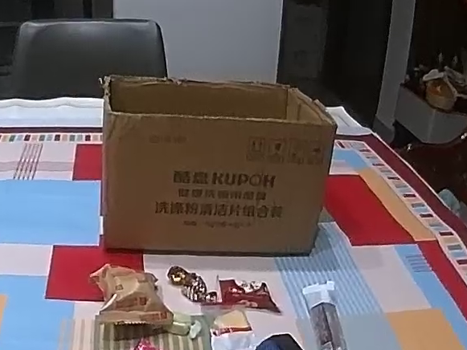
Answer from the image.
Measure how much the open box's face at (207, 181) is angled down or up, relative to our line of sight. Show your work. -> Normal (right, down, forward): (0.19, 0.44, -0.88)
Result: 27 deg down
